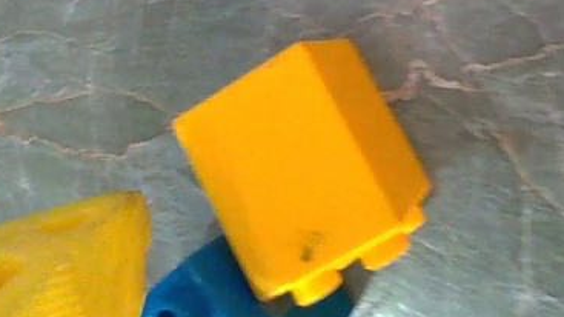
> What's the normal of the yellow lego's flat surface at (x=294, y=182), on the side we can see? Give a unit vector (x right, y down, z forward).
x=-0.39, y=0.18, z=-0.90
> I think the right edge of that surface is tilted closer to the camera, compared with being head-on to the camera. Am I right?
Yes.
